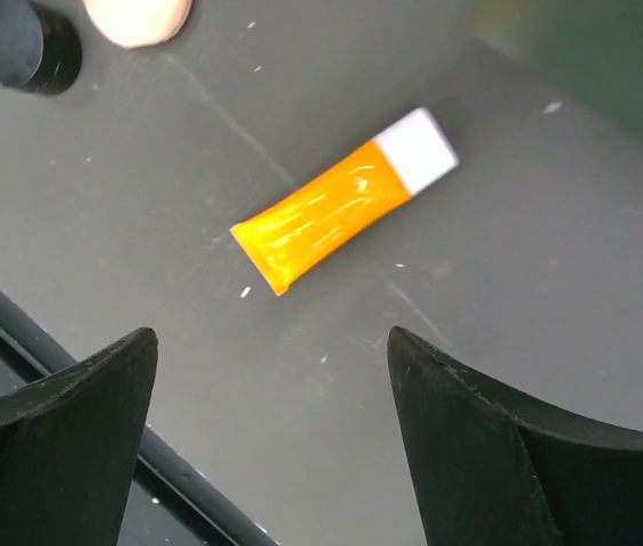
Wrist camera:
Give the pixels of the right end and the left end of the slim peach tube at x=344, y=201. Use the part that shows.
x=442, y=131 and x=254, y=264

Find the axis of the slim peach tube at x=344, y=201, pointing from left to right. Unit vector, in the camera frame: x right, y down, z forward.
[0.81, -0.54, -0.23]

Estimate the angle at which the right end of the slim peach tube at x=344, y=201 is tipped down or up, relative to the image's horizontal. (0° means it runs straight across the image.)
Up by 35 degrees

